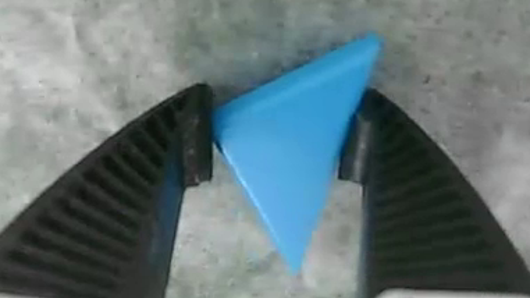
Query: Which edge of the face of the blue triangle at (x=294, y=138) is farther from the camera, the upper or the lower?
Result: lower
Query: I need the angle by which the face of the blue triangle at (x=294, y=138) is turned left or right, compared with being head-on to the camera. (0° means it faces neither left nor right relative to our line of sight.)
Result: right by 7 degrees
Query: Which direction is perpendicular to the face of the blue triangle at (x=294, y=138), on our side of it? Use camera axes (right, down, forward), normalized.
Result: x=0.06, y=0.57, z=-0.82
